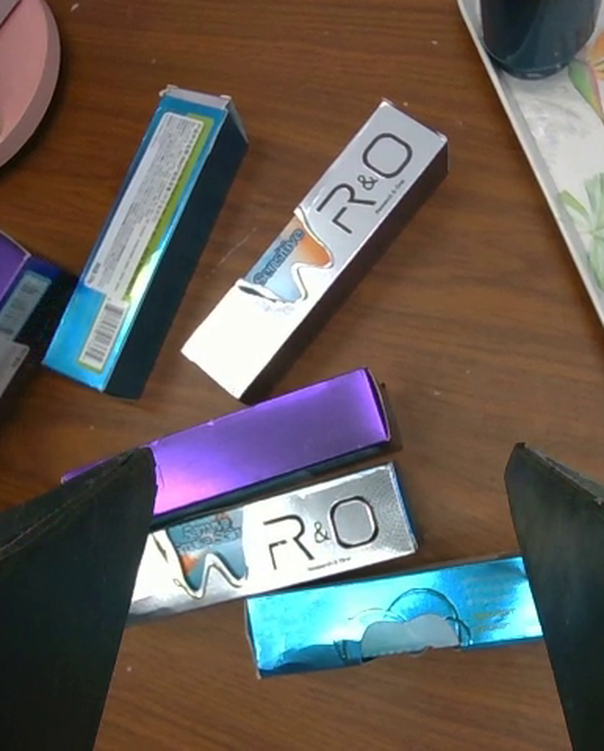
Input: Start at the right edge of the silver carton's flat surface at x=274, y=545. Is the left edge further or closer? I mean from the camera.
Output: Further.
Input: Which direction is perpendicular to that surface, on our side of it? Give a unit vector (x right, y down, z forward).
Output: [-0.27, -0.17, -0.95]
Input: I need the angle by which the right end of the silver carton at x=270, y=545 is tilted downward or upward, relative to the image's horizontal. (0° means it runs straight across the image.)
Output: Upward by 17°.
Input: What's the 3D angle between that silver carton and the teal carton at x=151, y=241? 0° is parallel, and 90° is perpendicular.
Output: 51°.
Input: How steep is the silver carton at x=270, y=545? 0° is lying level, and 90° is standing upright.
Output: 0°.
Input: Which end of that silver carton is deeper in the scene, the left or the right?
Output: The left end.
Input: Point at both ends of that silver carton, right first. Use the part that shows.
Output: x=405, y=504 and x=125, y=589
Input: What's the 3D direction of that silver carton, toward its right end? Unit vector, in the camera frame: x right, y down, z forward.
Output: [0.92, -0.33, -0.20]
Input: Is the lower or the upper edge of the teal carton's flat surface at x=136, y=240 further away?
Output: The upper edge.
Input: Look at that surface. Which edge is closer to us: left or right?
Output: The right edge.
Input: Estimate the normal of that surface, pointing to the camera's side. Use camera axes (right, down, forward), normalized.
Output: [-0.27, -0.16, -0.95]
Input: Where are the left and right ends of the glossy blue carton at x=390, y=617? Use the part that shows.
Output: x=248, y=640 and x=532, y=594
